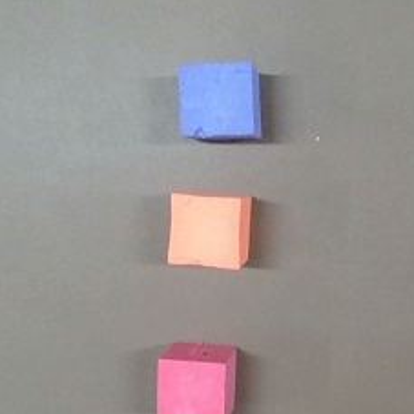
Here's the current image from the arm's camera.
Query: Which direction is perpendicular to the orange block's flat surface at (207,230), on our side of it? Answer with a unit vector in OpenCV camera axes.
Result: x=-0.19, y=0.01, z=-0.98
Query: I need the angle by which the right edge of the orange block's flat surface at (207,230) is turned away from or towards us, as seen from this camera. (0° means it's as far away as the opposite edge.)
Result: towards us by 11°
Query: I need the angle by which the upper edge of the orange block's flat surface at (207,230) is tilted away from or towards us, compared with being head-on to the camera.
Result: towards us by 2°
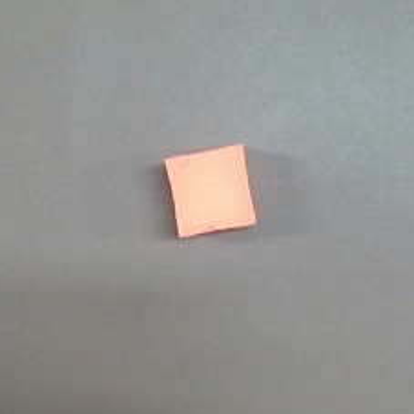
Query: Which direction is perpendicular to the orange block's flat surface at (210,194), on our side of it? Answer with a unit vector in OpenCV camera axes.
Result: x=-0.09, y=0.08, z=-0.99
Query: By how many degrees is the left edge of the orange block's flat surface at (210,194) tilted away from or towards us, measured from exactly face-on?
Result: away from us by 5°
